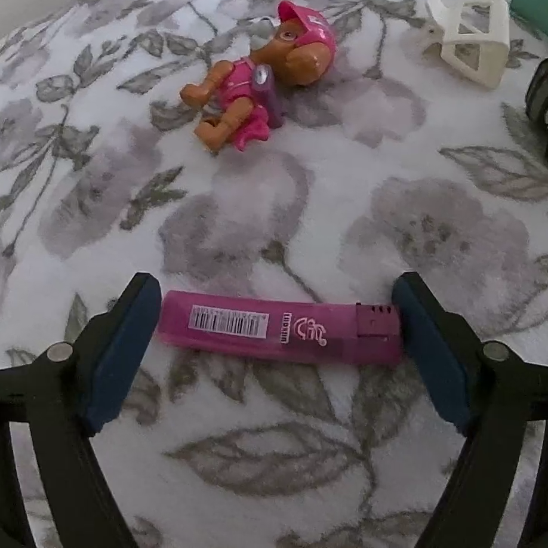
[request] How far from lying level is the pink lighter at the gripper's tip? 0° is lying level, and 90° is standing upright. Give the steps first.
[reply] Ends: left column 159, row 312; right column 402, row 340
Axis, right to left (right, down, forward): x=-0.98, y=-0.09, z=0.20
Up: x=-0.14, y=-0.31, z=-0.94
Result: 1 degree
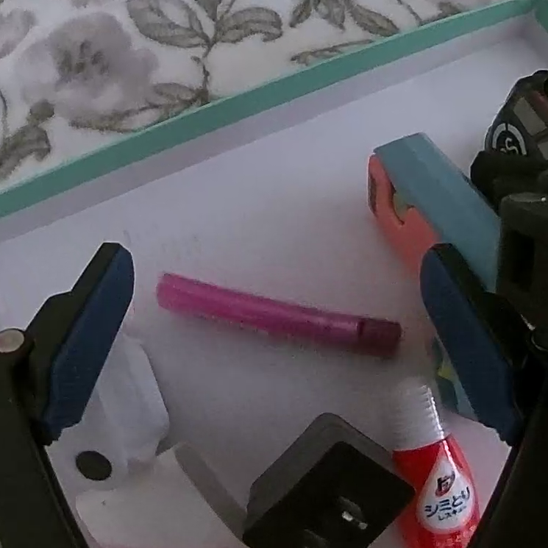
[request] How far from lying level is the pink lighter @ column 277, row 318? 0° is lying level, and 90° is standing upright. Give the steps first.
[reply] Ends: left column 157, row 286; right column 399, row 341
Axis, right to left (right, down, forward): x=-0.97, y=-0.23, z=0.06
Up: x=-0.03, y=-0.21, z=-0.98
Result: 1 degree
